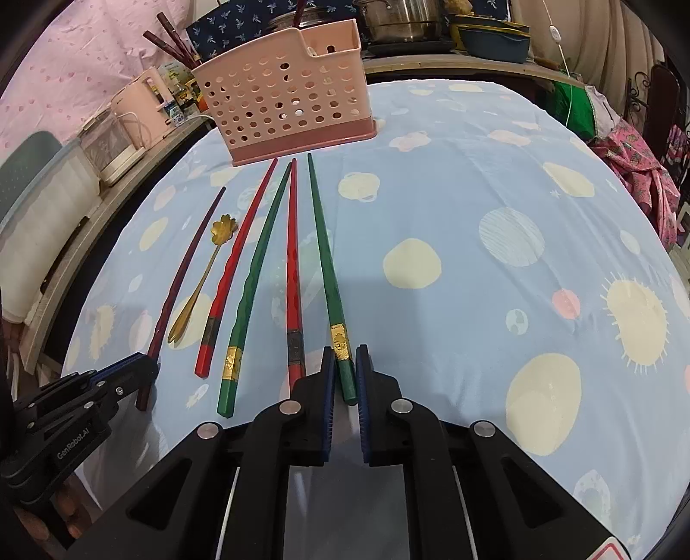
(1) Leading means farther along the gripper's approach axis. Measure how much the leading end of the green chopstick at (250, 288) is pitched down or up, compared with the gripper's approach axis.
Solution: 41° up
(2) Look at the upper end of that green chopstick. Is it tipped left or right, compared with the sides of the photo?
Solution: right
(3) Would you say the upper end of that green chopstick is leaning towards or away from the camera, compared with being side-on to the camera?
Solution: away from the camera
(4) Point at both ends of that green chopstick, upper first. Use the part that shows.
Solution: (291, 162) and (224, 417)
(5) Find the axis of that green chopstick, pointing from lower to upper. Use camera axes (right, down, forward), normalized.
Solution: (0.03, -0.80, 0.59)
